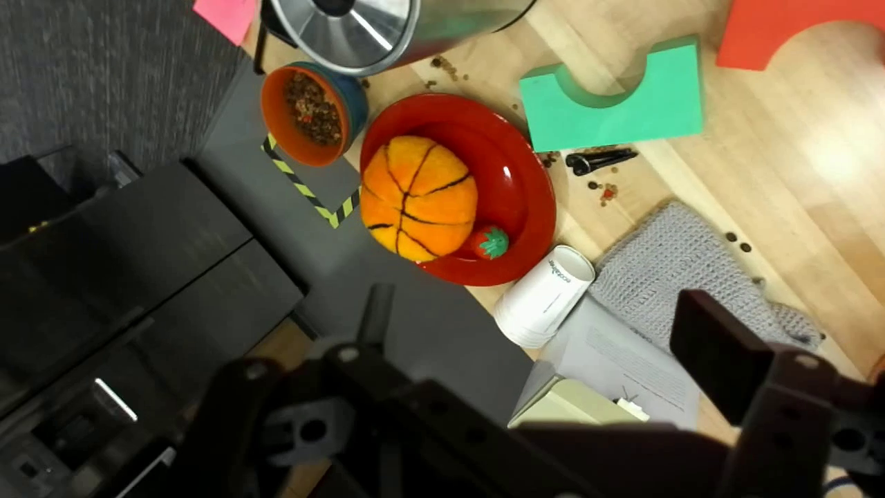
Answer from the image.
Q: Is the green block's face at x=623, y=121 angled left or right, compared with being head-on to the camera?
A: Left.
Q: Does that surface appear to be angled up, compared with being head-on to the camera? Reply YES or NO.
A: NO
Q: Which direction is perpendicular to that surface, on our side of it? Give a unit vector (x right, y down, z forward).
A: (-0.44, 0.51, -0.74)
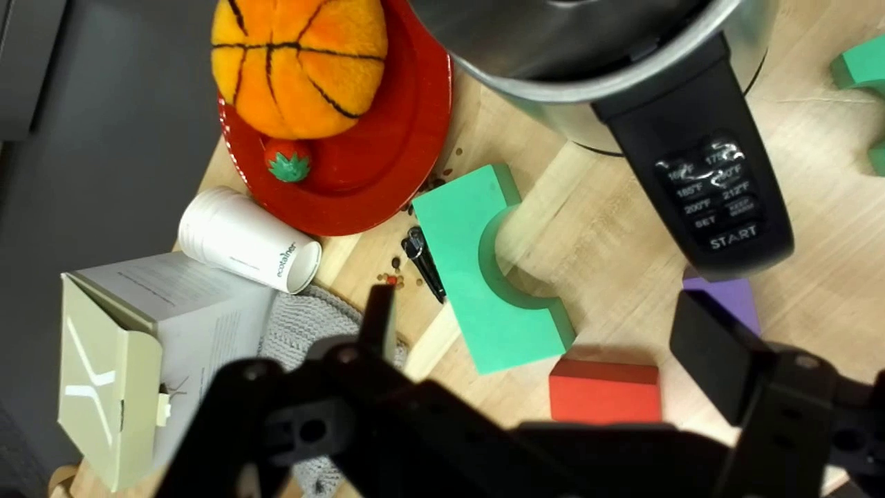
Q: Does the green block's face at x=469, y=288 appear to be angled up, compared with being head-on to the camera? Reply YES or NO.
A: NO
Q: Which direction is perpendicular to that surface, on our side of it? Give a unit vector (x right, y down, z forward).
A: (-0.40, 0.15, -0.90)
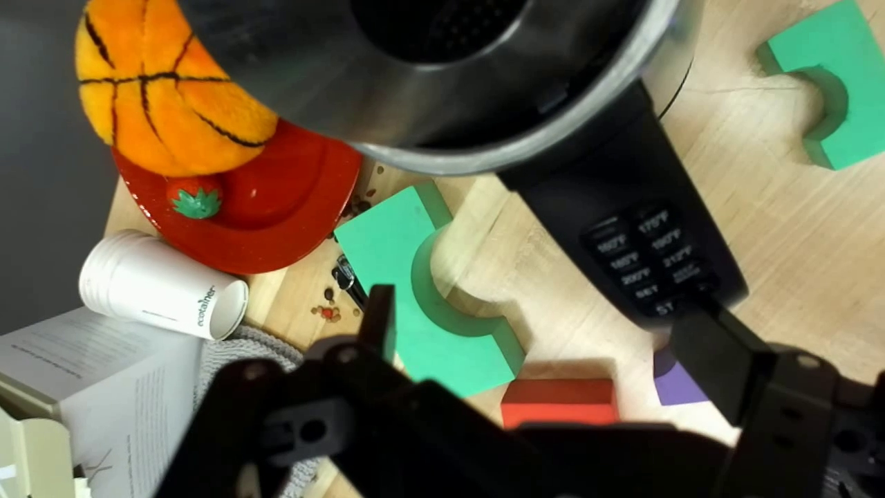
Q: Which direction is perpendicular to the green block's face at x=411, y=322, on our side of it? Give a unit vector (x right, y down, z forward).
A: (-0.31, 0.21, -0.93)
